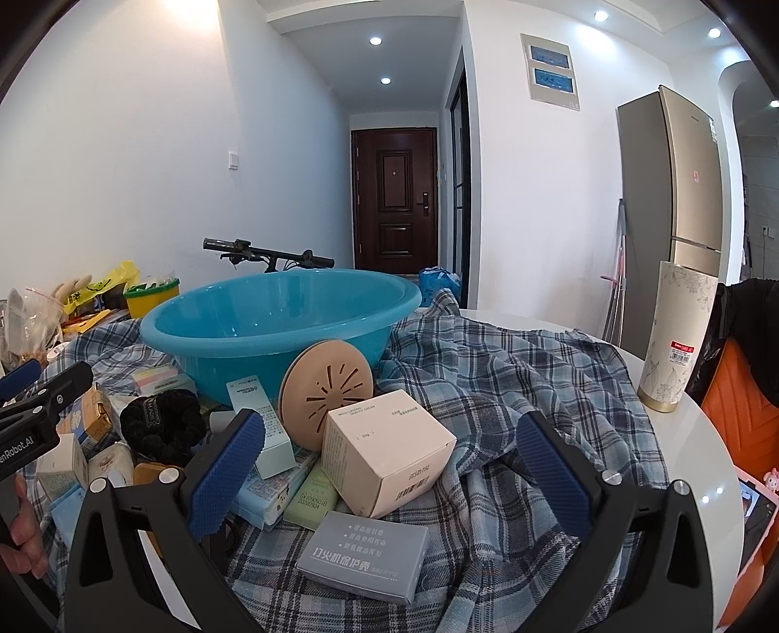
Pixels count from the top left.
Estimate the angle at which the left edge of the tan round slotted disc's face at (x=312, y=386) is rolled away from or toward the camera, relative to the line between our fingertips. Toward by 49 degrees
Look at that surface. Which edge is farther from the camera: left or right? Right
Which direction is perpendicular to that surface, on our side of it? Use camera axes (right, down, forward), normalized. (0.76, 0.04, -0.65)
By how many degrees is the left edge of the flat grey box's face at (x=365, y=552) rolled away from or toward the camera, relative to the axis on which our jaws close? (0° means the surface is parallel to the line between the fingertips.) Away by 7 degrees
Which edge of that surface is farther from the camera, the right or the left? Left
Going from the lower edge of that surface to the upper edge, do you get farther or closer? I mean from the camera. Farther
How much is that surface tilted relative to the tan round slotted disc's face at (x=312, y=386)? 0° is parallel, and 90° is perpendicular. 86 degrees
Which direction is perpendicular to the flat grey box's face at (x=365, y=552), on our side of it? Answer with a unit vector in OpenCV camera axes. (-0.12, -0.94, -0.31)
